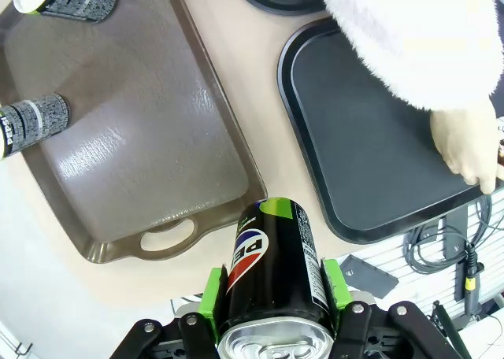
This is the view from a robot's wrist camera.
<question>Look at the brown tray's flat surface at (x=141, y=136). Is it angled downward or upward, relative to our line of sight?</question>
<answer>downward</answer>
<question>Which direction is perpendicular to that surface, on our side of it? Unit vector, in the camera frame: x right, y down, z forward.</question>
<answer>x=-0.05, y=0.38, z=-0.92</answer>
